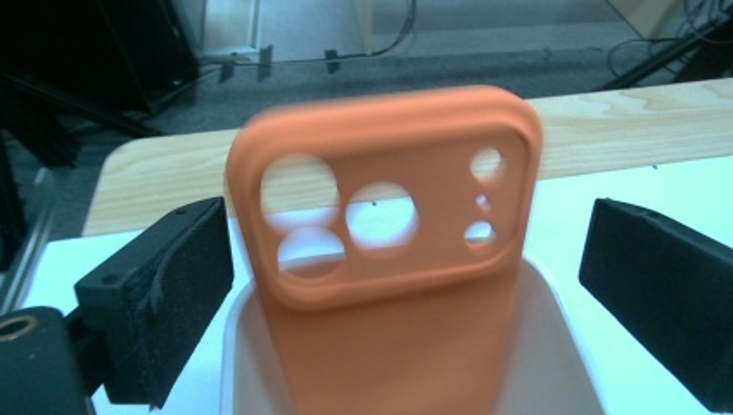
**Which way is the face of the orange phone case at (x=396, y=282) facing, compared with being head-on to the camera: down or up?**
Down

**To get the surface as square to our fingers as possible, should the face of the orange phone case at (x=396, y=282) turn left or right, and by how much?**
Turn it 8° left

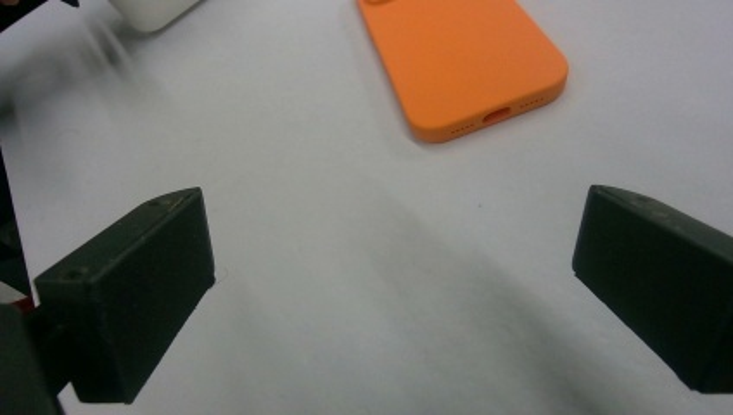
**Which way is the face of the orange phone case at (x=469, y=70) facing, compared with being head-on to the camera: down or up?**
Up

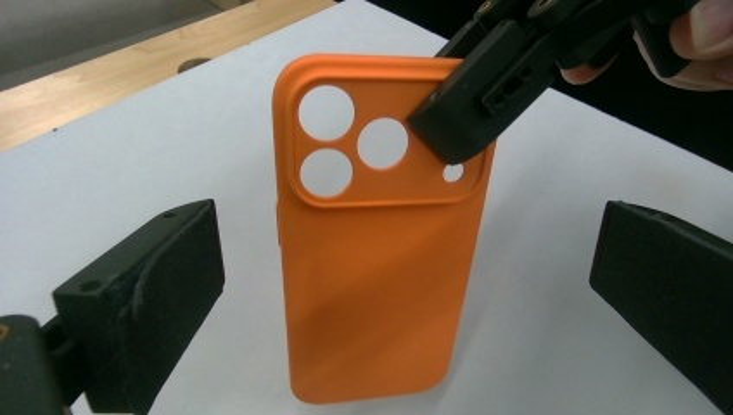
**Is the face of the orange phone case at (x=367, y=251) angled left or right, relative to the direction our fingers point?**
Right

